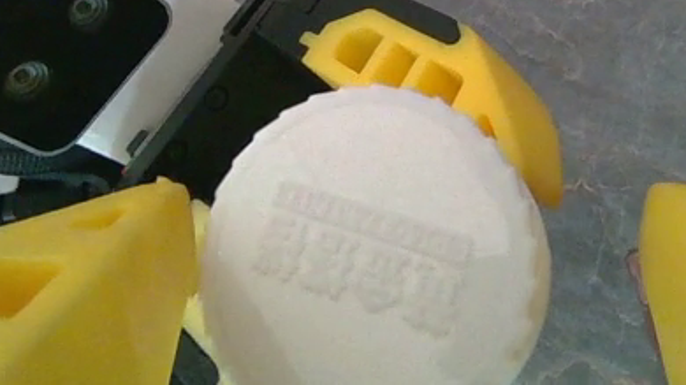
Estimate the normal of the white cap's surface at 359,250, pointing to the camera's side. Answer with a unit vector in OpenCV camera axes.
[-0.21, -0.07, -0.97]
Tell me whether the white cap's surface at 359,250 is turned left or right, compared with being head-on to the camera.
Left
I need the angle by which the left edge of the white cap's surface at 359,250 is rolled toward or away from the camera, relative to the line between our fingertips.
7° away from the camera
